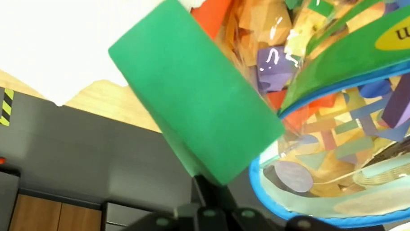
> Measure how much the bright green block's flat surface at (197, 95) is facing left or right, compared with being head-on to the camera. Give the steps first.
Normal (right, down, forward): (0.11, -0.09, -0.99)
Result: right by 5°
